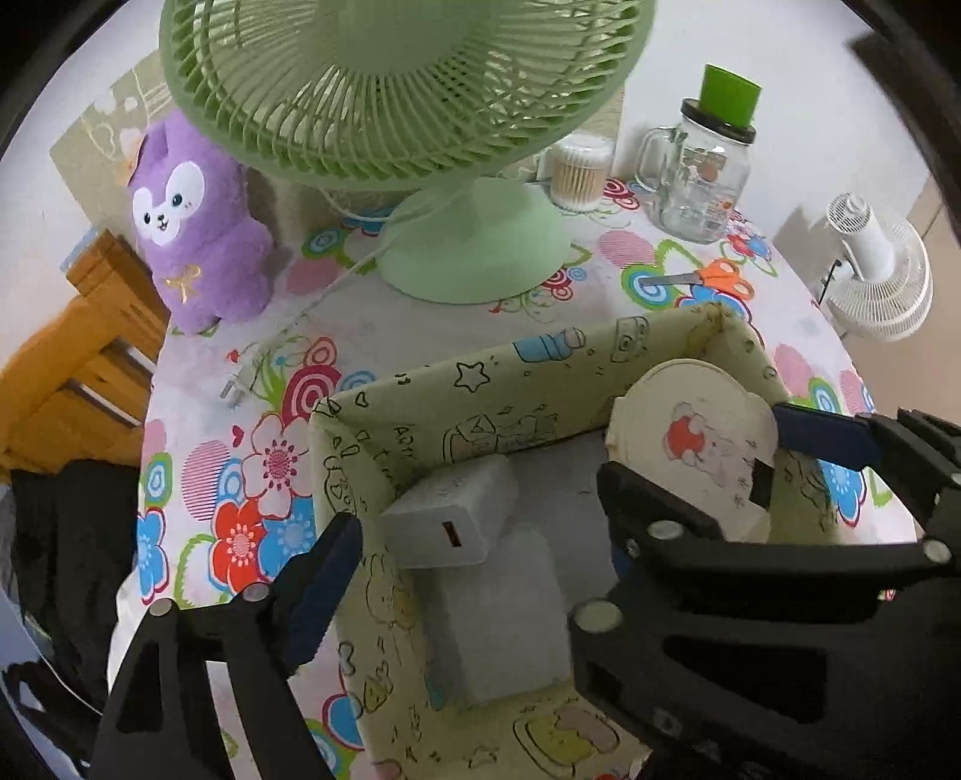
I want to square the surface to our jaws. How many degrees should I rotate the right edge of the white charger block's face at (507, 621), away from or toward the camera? turn it away from the camera by 9°
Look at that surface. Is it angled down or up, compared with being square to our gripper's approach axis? up
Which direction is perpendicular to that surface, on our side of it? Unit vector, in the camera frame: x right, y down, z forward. [-0.15, -0.47, -0.87]
